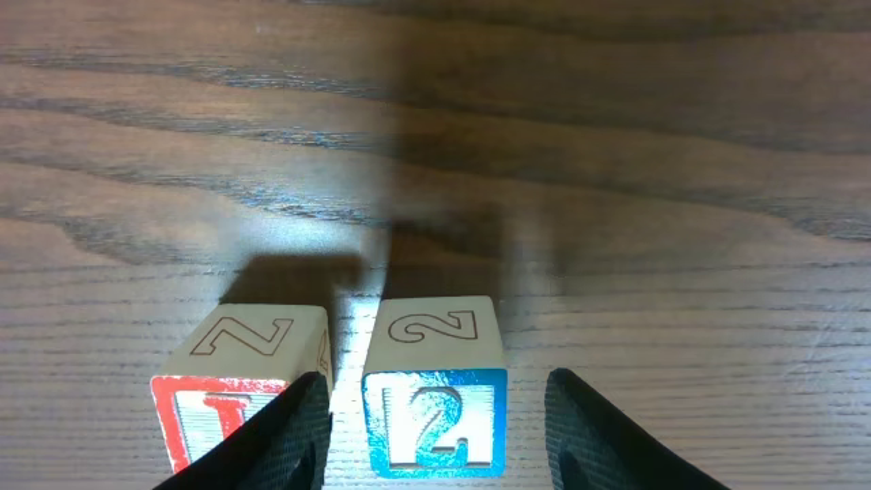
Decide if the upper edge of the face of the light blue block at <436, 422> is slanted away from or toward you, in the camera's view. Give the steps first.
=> Normal (right, down, forward): x=0.00, y=0.35, z=-0.94
Result: toward me
